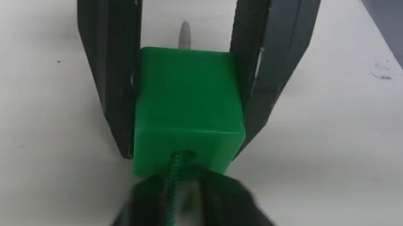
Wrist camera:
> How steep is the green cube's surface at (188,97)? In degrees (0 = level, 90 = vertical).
4°
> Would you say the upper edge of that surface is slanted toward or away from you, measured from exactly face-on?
away from me
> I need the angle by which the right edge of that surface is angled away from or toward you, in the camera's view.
10° away from me
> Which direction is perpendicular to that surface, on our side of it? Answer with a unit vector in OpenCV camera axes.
[0.18, -0.54, -0.82]
